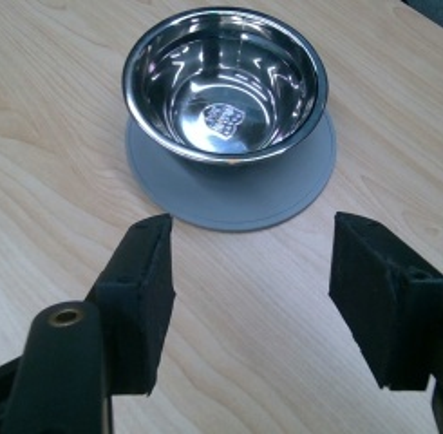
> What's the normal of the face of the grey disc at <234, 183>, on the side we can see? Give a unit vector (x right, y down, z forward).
(0.04, -0.41, -0.91)
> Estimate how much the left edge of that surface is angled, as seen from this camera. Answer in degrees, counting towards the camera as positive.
5
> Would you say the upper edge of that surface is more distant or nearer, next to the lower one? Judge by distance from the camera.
More distant.
